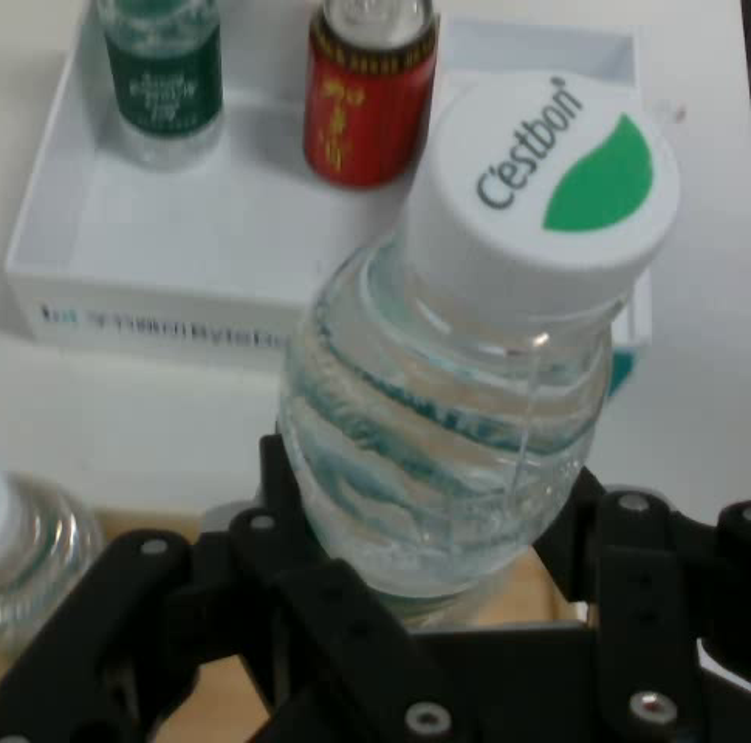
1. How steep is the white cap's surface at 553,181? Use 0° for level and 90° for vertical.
2°
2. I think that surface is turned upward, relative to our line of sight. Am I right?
Yes
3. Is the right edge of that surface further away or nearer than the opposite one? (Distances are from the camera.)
Further away
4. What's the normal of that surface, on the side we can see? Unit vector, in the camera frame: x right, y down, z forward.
x=0.09, y=-0.41, z=-0.91
